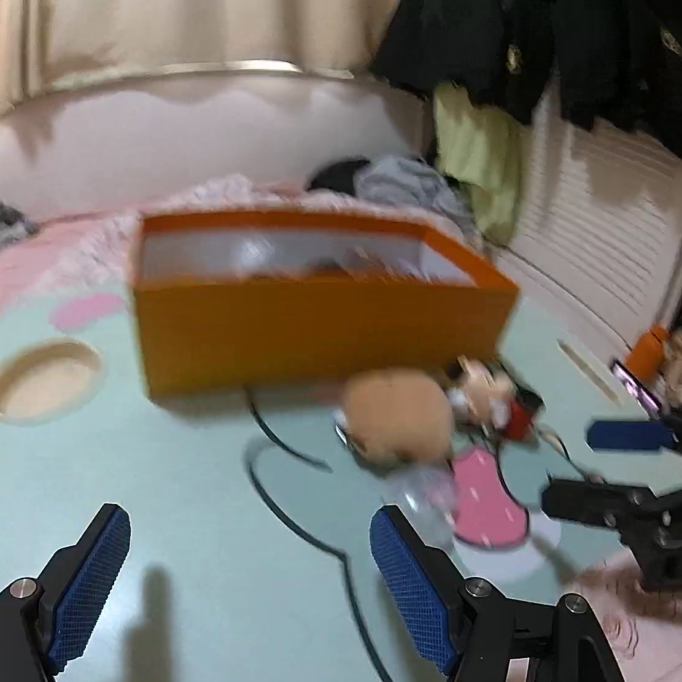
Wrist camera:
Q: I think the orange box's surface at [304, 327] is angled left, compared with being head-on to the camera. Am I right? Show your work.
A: Normal (right, down, forward): [0.37, 0.59, -0.72]
Result: no
